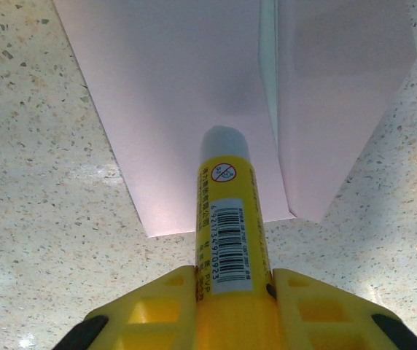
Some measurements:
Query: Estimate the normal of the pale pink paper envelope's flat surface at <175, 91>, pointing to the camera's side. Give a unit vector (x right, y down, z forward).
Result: x=-0.04, y=0.52, z=-0.86
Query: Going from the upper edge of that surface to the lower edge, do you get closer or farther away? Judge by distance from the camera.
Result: farther away
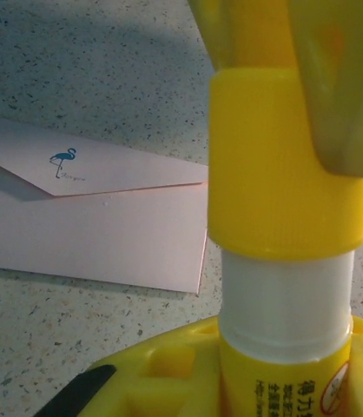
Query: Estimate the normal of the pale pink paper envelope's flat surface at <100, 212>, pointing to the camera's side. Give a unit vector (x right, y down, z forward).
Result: x=0.11, y=-0.37, z=-0.92
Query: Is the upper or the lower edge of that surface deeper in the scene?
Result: upper
